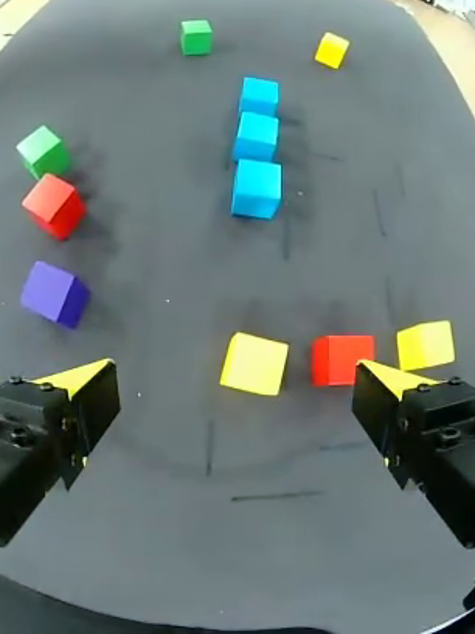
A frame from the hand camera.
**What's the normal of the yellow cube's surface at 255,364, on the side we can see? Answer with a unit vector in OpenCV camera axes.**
[0.12, -0.19, -0.97]

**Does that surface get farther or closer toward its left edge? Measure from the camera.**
closer

